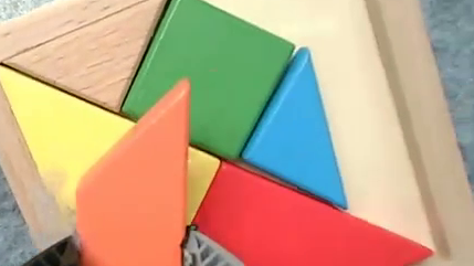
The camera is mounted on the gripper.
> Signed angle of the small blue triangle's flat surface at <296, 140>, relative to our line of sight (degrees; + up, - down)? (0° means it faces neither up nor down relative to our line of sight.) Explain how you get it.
Normal (right, down, forward): (0.20, 0.11, -0.97)
Result: -8
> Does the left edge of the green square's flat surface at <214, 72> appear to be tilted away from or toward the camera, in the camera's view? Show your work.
Normal (right, down, forward): (0.19, 0.11, -0.98)
Result: toward the camera
